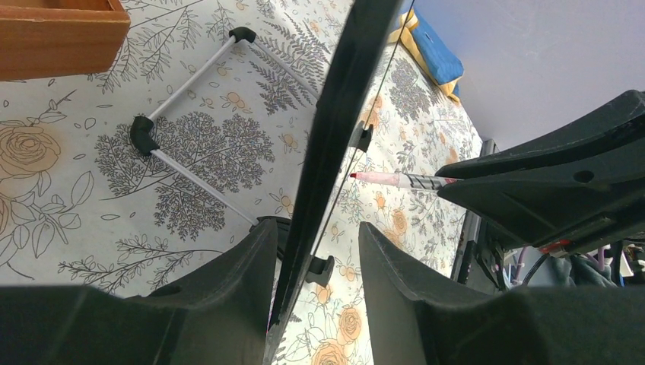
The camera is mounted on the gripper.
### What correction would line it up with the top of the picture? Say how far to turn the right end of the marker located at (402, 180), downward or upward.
turn it upward by 5 degrees

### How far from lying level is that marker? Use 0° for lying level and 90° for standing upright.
44 degrees

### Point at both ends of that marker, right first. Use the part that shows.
(458, 185) and (350, 175)

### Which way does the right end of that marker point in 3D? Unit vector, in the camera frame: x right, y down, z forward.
[0.99, 0.10, -0.08]

